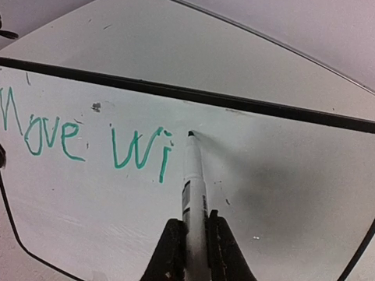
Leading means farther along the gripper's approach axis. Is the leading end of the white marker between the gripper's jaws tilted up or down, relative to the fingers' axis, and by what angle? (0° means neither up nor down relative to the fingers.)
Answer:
1 degree down
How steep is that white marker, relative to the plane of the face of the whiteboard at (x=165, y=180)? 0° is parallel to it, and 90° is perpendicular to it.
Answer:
73 degrees
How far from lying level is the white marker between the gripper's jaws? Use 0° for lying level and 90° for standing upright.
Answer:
20 degrees
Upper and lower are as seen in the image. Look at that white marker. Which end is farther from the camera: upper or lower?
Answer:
upper
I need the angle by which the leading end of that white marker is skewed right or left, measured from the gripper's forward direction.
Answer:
0 degrees
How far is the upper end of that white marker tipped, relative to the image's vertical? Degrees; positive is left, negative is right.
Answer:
1
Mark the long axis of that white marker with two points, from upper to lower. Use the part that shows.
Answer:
(x=194, y=131) and (x=196, y=280)
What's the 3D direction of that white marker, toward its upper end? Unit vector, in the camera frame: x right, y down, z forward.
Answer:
[0.01, -0.57, 0.82]
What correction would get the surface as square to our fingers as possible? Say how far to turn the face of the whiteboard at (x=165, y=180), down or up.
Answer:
turn it 14 degrees down
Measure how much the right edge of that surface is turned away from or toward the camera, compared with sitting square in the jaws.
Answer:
12 degrees toward
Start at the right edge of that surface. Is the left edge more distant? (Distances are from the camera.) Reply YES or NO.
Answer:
YES
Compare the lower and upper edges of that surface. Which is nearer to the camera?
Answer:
upper
